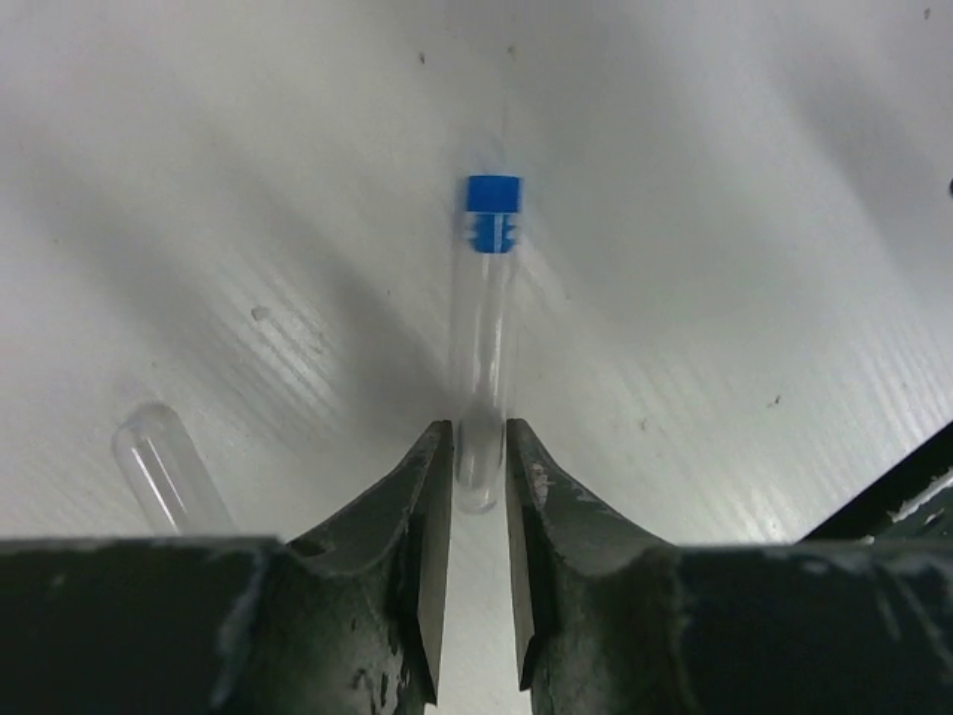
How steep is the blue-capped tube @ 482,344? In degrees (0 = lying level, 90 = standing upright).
1 deg

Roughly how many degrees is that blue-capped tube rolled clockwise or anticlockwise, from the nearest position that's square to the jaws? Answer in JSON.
{"direction": "clockwise", "degrees": 4}

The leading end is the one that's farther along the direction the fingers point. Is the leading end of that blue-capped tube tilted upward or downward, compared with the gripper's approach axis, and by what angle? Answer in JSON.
{"direction": "up", "degrees": 53}

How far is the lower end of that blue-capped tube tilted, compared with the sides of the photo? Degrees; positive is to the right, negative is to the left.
-3

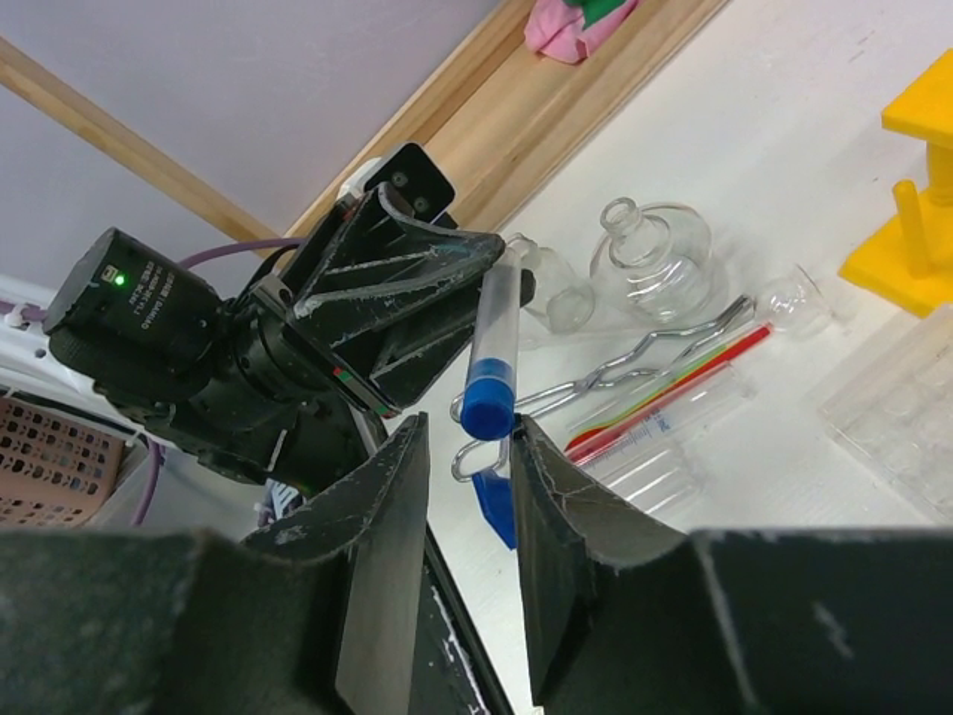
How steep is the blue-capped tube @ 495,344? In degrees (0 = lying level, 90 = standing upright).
20 deg

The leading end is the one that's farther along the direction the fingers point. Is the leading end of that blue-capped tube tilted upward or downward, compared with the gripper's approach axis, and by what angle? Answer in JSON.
{"direction": "down", "degrees": 15}

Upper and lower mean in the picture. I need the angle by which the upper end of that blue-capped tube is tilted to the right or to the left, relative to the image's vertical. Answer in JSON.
{"direction": "right", "degrees": 7}

